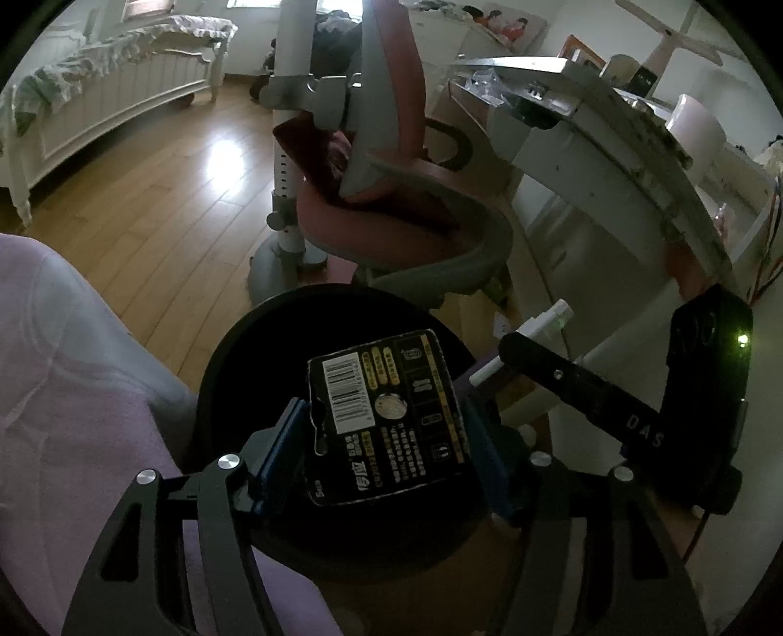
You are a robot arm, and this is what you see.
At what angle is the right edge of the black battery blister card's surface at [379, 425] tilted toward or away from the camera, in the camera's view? toward the camera by 3 deg
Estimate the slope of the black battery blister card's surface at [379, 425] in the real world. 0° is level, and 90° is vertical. 26 deg
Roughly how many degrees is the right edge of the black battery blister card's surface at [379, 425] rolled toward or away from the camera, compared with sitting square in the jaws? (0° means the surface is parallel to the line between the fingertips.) toward the camera by 3 deg
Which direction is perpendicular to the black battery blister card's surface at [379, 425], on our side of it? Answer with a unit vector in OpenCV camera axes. x=-0.01, y=-0.40, z=-0.92
